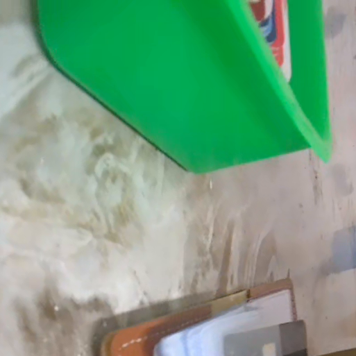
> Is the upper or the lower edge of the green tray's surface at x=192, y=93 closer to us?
The upper edge.
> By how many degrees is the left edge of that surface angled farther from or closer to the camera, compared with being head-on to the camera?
Farther from the camera by 6°.
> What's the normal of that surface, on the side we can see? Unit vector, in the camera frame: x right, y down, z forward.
x=-0.06, y=0.94, z=-0.35
